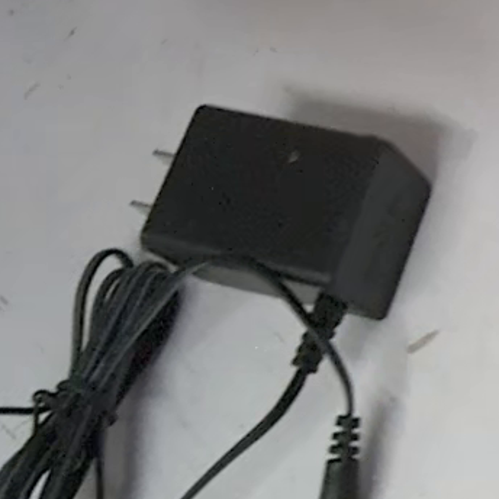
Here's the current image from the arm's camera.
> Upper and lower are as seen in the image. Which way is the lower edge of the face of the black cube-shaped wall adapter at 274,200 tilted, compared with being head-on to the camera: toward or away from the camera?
Toward
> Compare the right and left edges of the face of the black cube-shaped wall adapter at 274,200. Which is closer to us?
Right
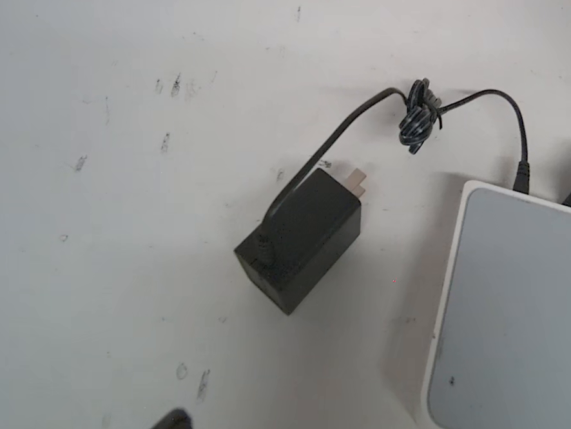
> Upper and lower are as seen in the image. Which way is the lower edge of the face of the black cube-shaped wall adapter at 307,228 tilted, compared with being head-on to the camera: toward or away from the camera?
Toward
